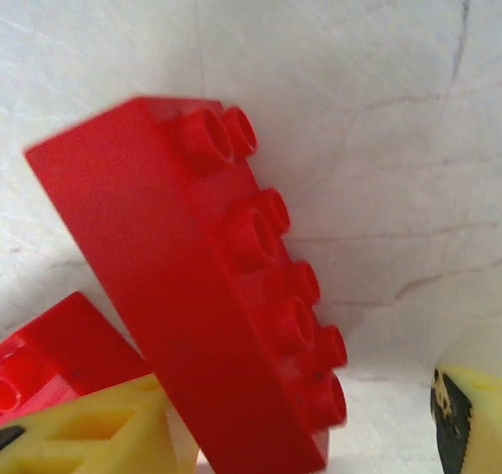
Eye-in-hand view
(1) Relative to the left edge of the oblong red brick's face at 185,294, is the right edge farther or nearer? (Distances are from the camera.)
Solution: nearer
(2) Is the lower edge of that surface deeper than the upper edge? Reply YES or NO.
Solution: YES
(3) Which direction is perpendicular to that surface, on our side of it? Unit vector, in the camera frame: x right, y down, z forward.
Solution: (-0.17, 0.28, -0.95)
